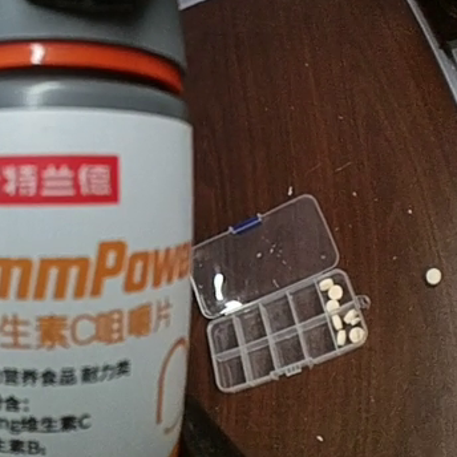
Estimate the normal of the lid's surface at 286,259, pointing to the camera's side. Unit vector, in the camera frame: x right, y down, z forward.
(-0.34, -0.44, -0.83)

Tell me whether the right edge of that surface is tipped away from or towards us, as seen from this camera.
towards

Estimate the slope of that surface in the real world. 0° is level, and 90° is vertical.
2 degrees

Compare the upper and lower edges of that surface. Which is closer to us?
lower

